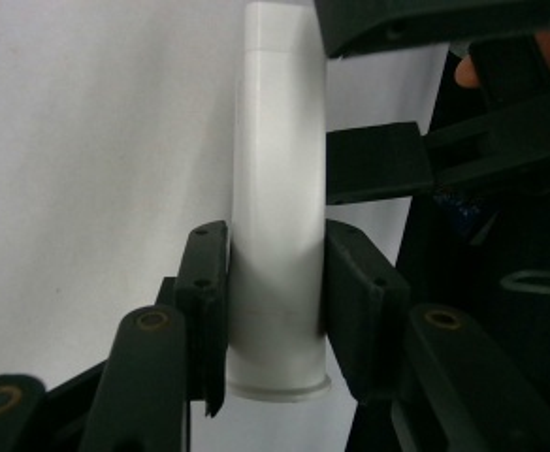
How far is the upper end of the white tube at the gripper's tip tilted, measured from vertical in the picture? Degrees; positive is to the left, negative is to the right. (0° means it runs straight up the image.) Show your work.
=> Ends: upper (285,3); lower (275,400)
Result: -1
